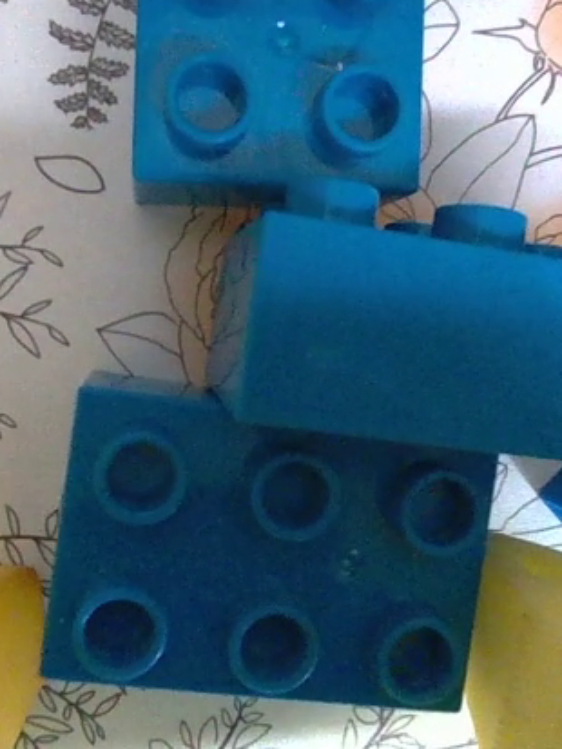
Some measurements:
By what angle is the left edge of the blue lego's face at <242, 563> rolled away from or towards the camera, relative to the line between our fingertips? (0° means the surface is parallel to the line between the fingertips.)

Towards by 5 degrees

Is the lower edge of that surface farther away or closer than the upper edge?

Farther away

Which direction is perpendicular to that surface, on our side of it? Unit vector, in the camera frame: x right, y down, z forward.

x=0.15, y=0.15, z=-0.98

